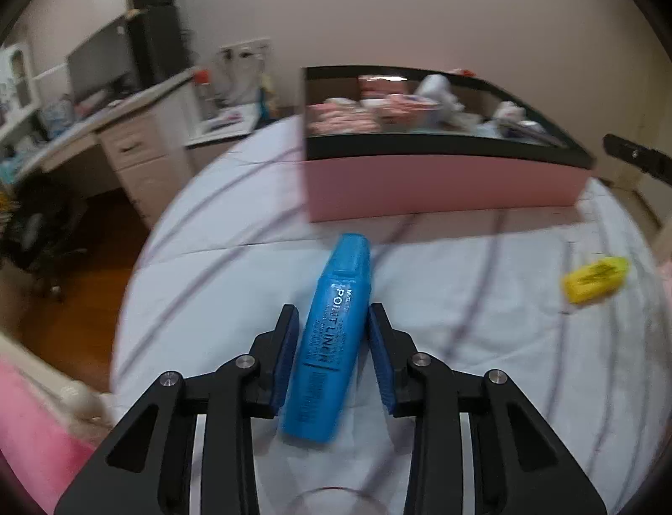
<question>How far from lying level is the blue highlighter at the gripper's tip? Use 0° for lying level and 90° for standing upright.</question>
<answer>8°</answer>
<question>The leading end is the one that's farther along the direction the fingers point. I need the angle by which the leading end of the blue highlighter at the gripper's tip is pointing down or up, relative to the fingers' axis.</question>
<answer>Up by 41°</answer>
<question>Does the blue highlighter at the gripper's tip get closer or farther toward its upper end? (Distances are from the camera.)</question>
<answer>Farther</answer>
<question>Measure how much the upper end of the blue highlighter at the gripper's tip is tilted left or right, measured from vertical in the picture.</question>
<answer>Right by 15°</answer>
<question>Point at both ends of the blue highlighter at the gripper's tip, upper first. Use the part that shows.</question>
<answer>x=357, y=233 and x=302, y=442</answer>
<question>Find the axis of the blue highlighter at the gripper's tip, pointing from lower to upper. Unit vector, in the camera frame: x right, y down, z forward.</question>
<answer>(0.23, -0.83, 0.50)</answer>
